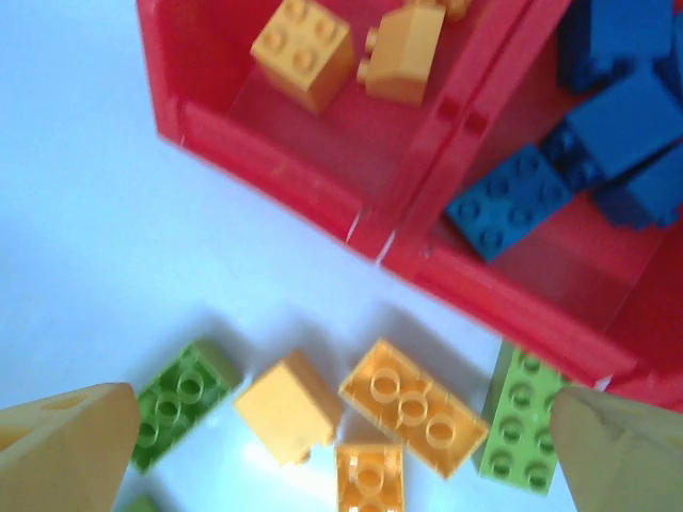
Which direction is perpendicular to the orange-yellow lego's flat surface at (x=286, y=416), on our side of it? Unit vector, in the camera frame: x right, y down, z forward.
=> [-0.11, -0.02, -0.99]
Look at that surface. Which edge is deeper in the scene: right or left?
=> Left.
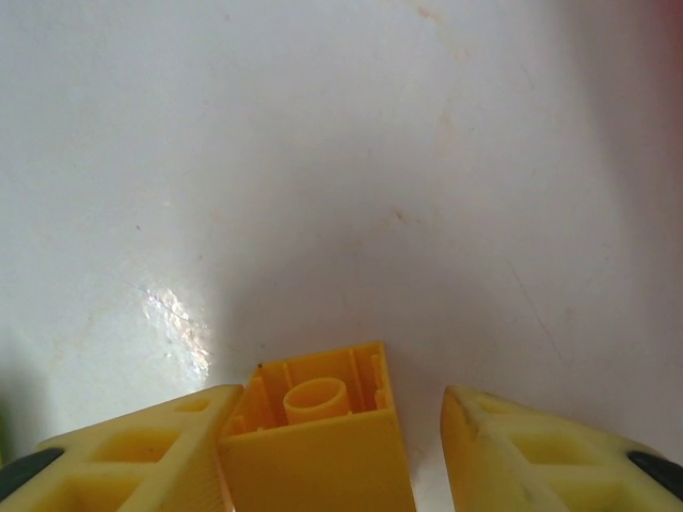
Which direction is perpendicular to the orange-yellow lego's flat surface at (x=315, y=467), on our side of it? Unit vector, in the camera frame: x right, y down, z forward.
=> [-0.03, 0.11, -0.99]
